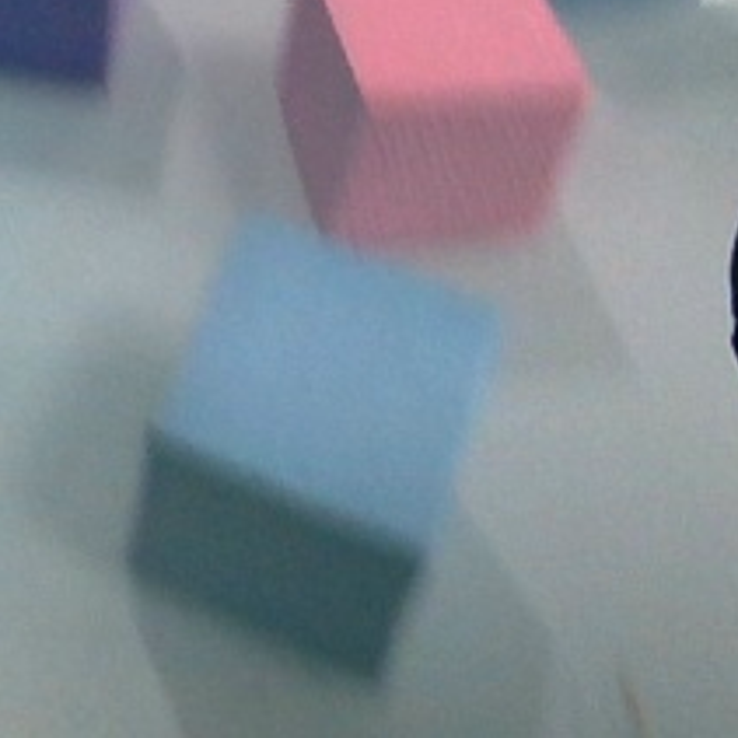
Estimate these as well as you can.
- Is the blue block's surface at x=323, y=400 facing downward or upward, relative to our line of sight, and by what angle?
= upward by 32°
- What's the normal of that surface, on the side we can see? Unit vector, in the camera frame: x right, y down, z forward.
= (0.20, -0.54, -0.82)
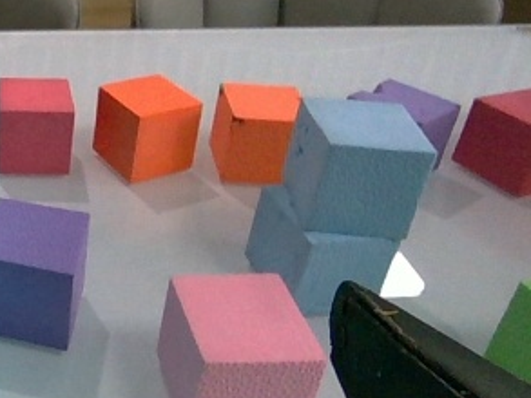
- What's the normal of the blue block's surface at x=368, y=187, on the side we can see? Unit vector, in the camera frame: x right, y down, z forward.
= (0.16, 0.57, -0.81)
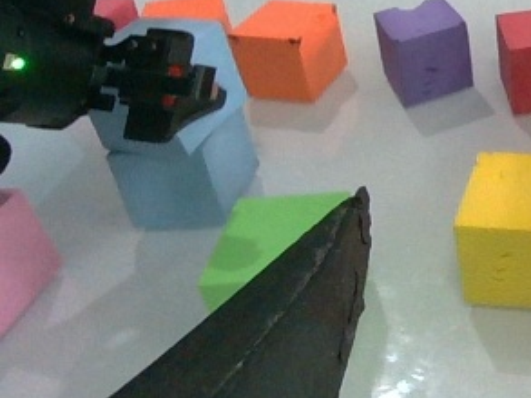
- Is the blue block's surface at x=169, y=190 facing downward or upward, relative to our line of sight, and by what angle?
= downward by 44°
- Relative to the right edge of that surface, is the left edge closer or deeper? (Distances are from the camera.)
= deeper
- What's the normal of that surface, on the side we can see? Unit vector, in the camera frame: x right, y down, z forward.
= (-0.18, 0.69, -0.71)
